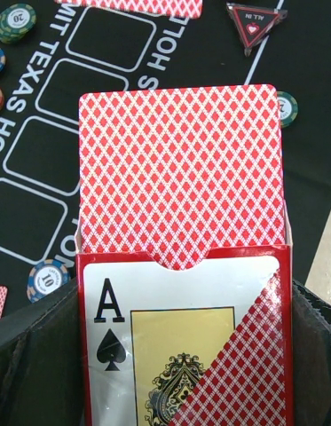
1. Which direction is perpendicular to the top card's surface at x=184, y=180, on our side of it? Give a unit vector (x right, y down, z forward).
x=-0.16, y=-0.13, z=-0.98
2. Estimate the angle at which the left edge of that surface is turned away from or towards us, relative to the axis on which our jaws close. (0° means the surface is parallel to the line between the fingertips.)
Away by 3°.
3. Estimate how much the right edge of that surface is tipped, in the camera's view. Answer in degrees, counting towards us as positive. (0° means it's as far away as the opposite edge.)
6
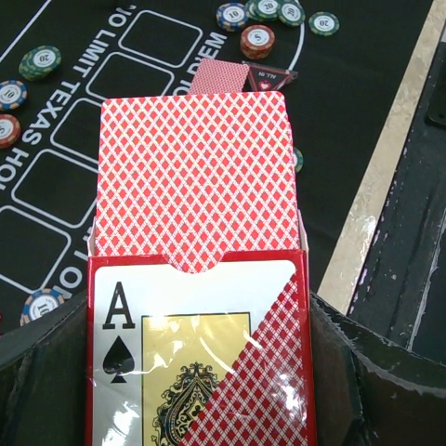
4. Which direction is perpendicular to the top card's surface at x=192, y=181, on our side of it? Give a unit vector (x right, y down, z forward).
x=-0.01, y=-0.34, z=-0.94
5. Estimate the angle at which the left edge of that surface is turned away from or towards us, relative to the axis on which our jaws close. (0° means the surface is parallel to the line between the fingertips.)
Away by 1°.
